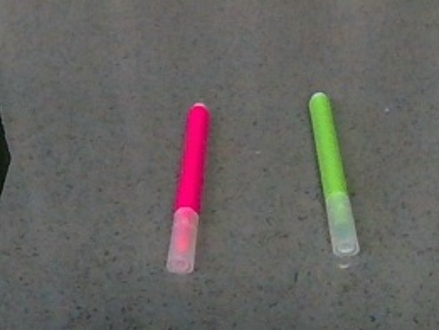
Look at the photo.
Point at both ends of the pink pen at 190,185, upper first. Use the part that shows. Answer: 200,103 and 179,273
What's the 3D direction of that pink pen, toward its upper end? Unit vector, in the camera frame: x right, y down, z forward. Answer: x=0.06, y=-0.73, z=0.68
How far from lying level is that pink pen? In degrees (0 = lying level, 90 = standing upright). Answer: 3°
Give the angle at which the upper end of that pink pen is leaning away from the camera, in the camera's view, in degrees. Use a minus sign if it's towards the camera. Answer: 42
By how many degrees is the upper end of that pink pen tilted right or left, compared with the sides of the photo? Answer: 7° right
